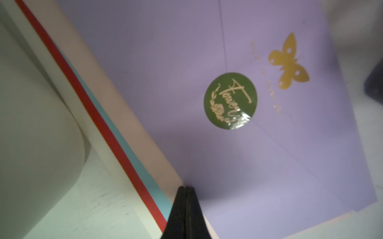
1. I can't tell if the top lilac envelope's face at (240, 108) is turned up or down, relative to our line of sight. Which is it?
Down.
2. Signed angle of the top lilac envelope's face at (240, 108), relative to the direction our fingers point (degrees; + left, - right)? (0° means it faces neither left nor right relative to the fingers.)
6
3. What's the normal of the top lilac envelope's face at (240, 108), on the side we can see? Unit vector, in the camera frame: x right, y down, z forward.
x=-0.09, y=0.28, z=-0.95
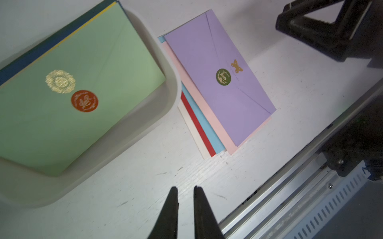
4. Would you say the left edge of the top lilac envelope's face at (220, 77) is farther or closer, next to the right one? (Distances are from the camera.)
Closer.
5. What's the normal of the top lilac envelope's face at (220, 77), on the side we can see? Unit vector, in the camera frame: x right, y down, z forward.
x=0.16, y=-0.03, z=-0.99
